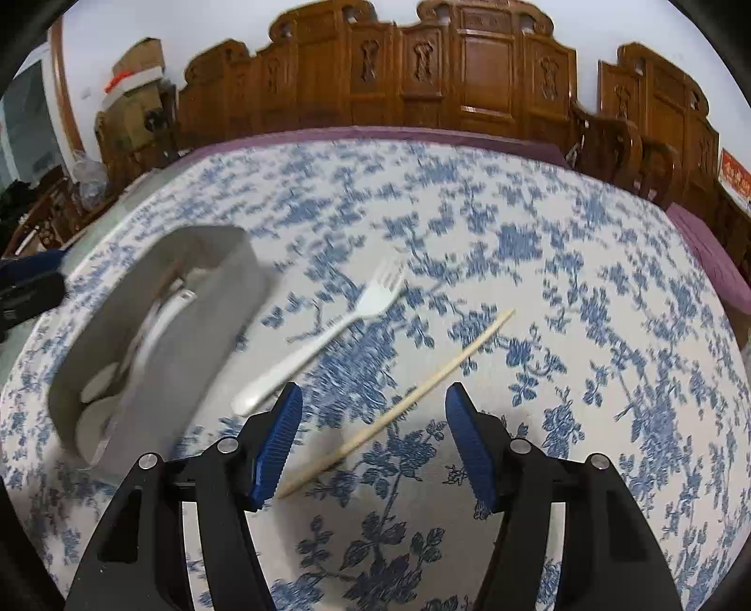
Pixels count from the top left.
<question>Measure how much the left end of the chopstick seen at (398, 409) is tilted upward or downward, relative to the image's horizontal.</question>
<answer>Downward by 38 degrees.</answer>
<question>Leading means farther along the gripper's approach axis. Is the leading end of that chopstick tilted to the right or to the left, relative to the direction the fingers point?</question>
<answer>To the right.</answer>
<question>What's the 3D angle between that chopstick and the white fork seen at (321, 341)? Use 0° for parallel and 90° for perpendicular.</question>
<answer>7 degrees.</answer>
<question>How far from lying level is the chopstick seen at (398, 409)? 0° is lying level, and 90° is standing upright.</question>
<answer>0 degrees.</answer>
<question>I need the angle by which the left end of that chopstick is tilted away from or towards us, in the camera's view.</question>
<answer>Towards us by 19 degrees.</answer>
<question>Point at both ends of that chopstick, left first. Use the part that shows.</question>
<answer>(274, 495) and (513, 308)</answer>
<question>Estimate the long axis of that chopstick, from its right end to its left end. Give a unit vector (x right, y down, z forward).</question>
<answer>(-0.78, 0.49, -0.38)</answer>
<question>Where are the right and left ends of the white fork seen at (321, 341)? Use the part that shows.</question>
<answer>(410, 272) and (233, 411)</answer>
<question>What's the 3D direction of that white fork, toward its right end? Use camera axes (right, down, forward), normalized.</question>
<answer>(0.70, -0.55, 0.45)</answer>
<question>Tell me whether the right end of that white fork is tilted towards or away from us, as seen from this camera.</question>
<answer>Away from us.</answer>
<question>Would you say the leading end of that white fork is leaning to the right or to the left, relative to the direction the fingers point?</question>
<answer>To the right.</answer>
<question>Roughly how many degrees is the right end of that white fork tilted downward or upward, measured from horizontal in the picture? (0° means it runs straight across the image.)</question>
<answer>Upward by 38 degrees.</answer>
